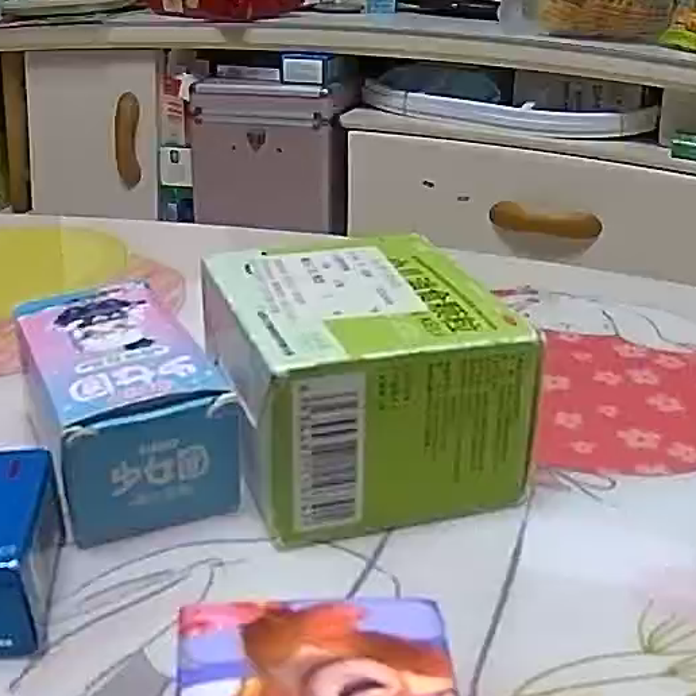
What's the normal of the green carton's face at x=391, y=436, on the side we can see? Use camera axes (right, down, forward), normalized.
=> x=0.31, y=0.41, z=-0.86
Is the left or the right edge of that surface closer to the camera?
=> Left.
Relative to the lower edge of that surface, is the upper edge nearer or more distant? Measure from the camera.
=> Nearer.
